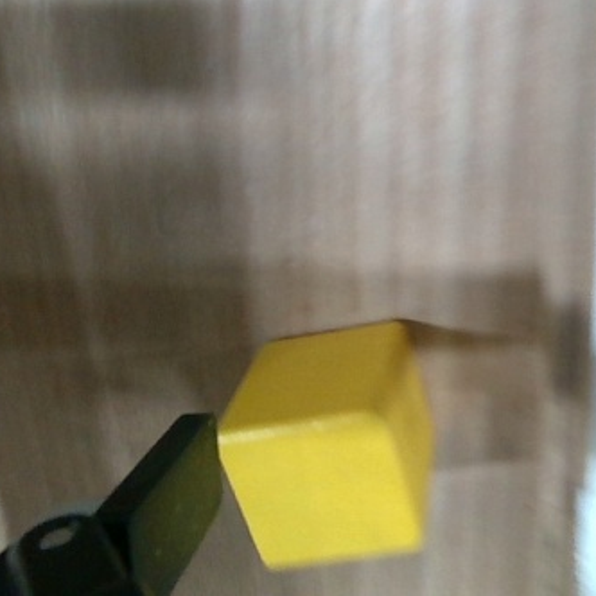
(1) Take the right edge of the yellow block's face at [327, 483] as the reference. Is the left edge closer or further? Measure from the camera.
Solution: further
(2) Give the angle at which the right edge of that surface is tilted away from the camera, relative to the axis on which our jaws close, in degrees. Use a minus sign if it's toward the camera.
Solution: 1
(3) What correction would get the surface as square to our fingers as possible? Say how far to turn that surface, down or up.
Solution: turn it 11 degrees up
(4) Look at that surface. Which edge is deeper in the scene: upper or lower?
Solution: lower
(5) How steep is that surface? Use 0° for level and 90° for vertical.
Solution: 9 degrees
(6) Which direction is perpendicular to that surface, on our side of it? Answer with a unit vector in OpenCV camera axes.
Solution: [-0.18, 0.47, -0.86]
